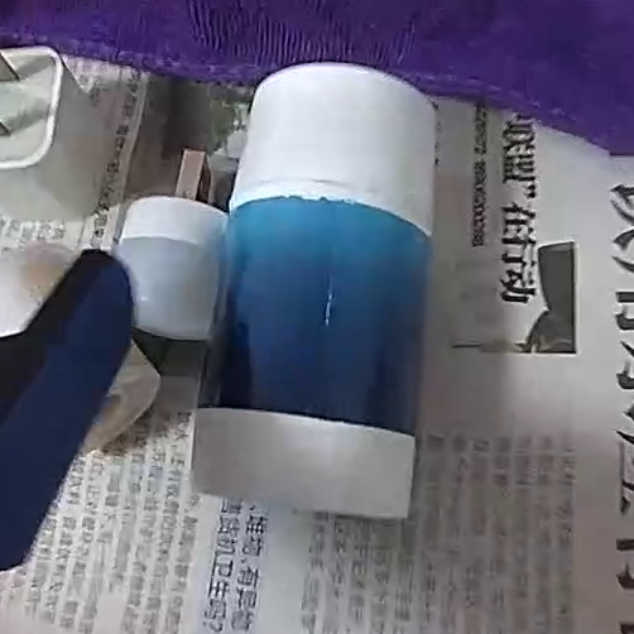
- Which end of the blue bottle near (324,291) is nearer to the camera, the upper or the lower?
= lower
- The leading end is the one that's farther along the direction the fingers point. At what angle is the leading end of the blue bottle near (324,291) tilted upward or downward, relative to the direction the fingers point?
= up by 42 degrees
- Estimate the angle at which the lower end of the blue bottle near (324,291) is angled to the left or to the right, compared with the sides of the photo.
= left by 7 degrees
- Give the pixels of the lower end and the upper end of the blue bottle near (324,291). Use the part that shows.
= (297,514) and (355,66)
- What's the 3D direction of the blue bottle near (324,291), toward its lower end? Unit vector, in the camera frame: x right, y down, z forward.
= x=-0.13, y=0.96, z=-0.23
